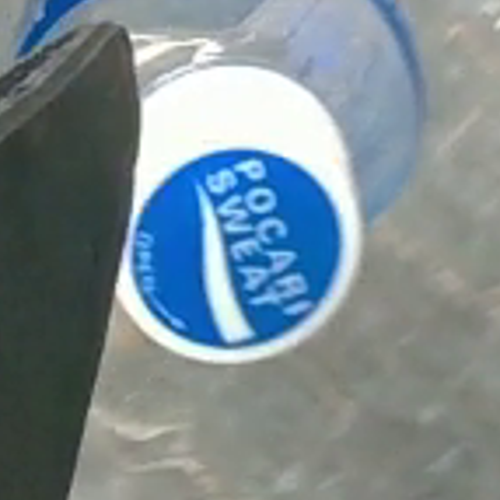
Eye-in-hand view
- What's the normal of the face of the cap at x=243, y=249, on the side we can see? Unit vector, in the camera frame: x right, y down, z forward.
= (0.04, 0.32, -0.95)
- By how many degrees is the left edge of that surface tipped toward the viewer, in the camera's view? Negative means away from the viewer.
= 2
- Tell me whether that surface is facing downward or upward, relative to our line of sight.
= down
